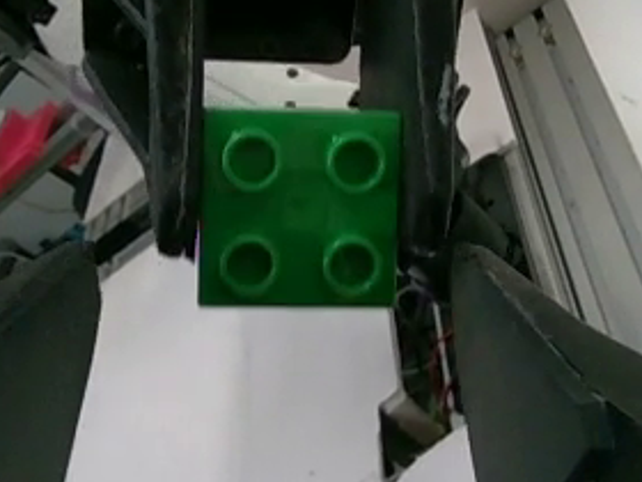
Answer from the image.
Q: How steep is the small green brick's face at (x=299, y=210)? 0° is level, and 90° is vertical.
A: 67°
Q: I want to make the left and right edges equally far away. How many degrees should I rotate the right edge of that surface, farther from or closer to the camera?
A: turn it closer to the camera by 2°
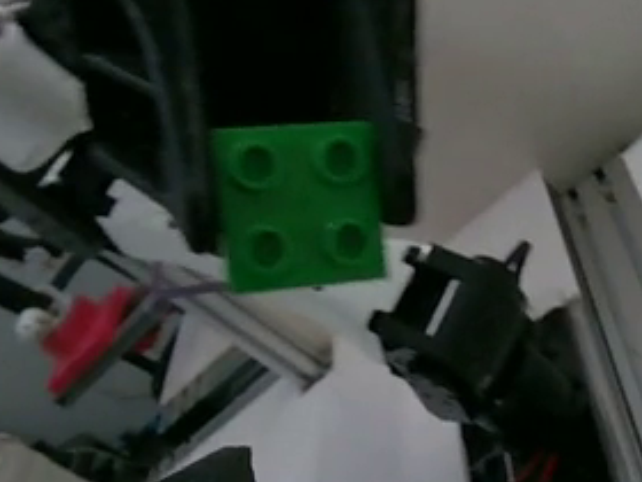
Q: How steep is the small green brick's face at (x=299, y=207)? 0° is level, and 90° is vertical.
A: 76°
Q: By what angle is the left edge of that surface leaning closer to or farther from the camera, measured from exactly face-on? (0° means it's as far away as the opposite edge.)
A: closer to the camera by 2°
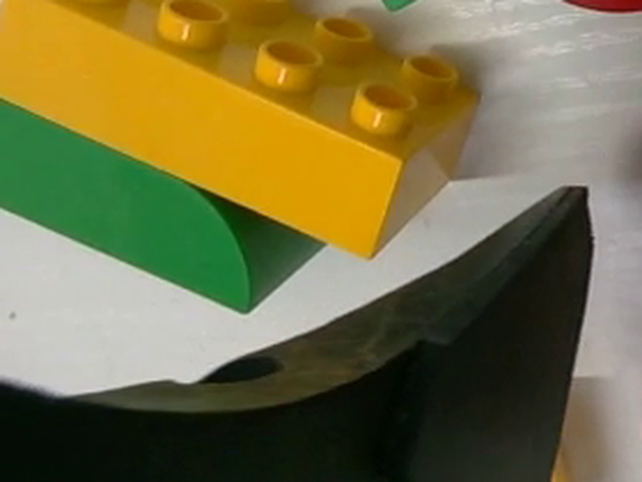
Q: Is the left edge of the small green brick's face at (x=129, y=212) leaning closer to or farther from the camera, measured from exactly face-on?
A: farther from the camera
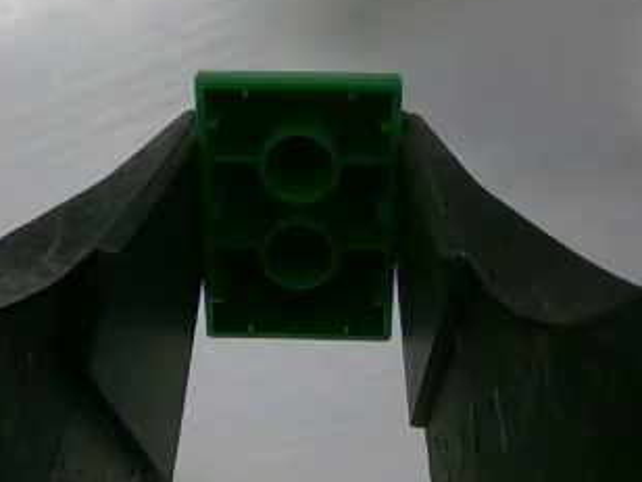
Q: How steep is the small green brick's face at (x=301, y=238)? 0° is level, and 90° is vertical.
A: 6°
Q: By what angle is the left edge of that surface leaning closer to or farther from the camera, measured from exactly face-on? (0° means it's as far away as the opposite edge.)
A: farther from the camera by 5°
